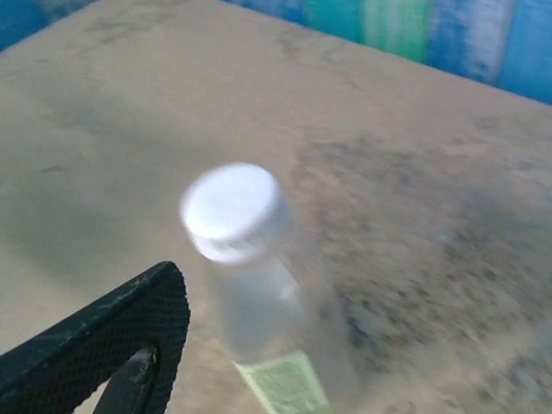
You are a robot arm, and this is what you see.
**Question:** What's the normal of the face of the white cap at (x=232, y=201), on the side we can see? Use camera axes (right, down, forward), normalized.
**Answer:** [-0.17, -0.56, -0.81]

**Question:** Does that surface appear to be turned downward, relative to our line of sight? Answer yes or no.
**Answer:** No

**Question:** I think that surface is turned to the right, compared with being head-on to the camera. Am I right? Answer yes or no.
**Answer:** No

